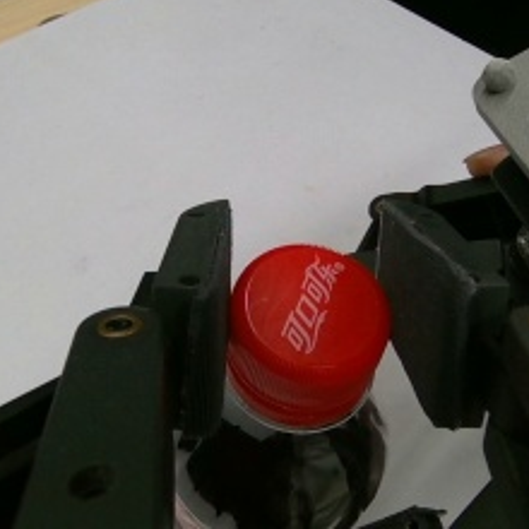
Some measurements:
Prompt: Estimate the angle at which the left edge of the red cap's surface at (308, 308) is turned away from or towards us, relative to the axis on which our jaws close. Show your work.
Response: Normal (right, down, forward): (0.12, -0.58, -0.80)
Line between the fingertips: (1.00, 0.01, -0.01)
Result: 7 deg towards

